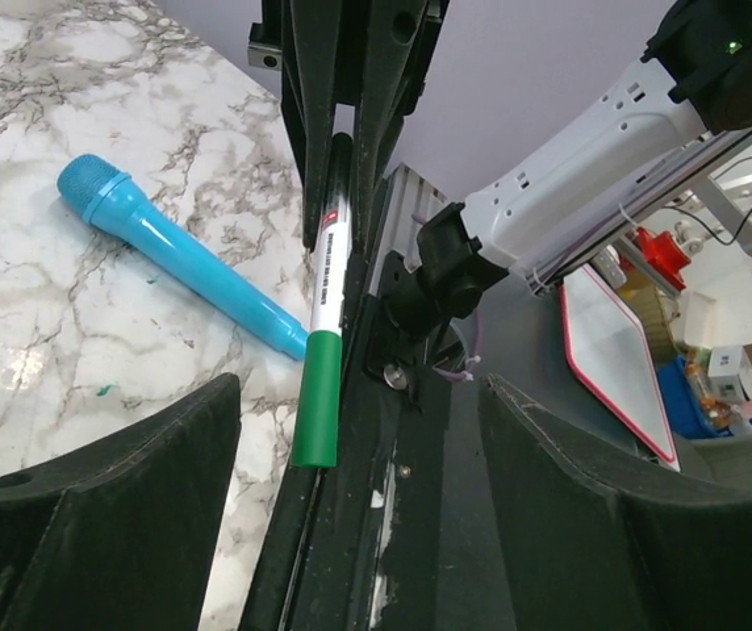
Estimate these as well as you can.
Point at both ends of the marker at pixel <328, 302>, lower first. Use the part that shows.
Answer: <314, 467> and <344, 134>
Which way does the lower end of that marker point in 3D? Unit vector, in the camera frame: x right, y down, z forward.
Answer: [-0.02, 0.81, -0.58]
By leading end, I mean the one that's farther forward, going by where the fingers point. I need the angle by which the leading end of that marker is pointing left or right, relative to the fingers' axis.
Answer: right by 1°
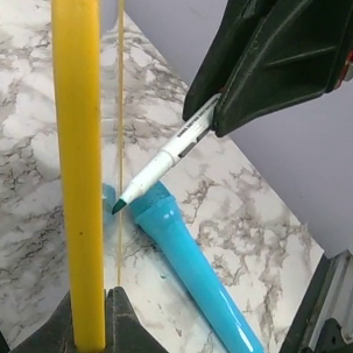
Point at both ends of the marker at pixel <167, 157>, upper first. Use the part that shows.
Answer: <225, 98> and <112, 213>
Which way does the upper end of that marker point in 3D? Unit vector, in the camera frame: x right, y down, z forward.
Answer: [0.61, -0.63, 0.48]
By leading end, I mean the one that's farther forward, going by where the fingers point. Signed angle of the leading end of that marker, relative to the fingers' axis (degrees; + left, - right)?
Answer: -42
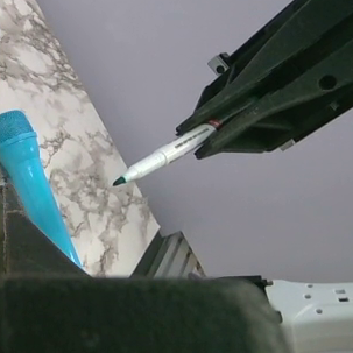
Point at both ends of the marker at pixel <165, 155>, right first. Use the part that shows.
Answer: <220, 124> and <113, 185>
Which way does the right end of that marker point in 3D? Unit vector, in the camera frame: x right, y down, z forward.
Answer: [0.66, -0.42, 0.62]
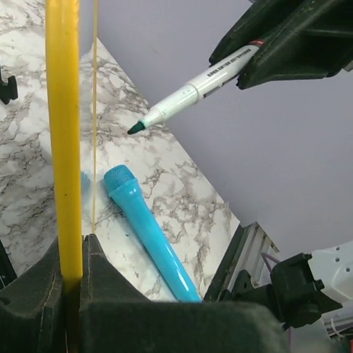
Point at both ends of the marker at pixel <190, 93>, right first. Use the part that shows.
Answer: <265, 44> and <128, 134>
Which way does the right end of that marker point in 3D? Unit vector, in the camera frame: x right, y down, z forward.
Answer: [0.68, -0.52, 0.52]
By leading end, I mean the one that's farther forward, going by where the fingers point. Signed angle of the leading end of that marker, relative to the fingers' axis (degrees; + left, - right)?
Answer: -52
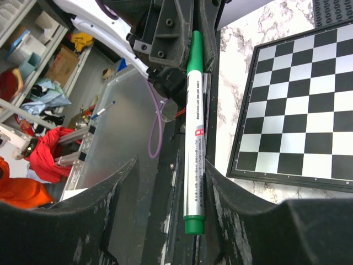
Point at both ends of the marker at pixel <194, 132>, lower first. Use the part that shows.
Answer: <193, 234> and <194, 31>
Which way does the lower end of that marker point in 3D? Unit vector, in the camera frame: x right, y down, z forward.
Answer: [-0.05, 0.88, -0.47]
